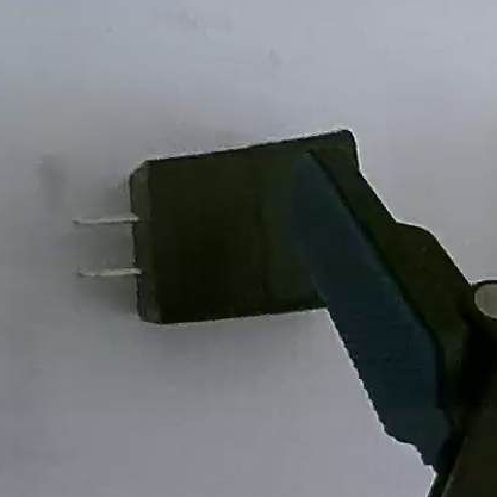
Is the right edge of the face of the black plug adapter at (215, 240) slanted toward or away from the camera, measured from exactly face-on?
Away.
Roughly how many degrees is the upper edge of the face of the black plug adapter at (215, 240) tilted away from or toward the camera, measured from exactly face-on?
Away by 2°.
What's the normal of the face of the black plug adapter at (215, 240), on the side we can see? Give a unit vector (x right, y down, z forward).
(0.30, -0.02, -0.95)
